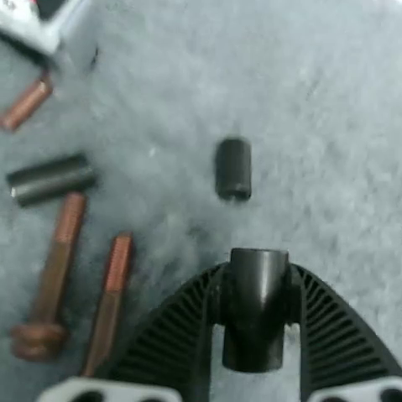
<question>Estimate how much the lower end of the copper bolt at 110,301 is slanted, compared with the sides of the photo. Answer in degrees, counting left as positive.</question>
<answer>13</answer>
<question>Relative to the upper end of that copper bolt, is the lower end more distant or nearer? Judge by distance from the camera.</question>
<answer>nearer</answer>
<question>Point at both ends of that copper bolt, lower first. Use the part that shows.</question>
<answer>93,376 and 126,232</answer>
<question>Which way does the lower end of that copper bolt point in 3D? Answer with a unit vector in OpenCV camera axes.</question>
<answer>x=-0.08, y=0.81, z=-0.58</answer>
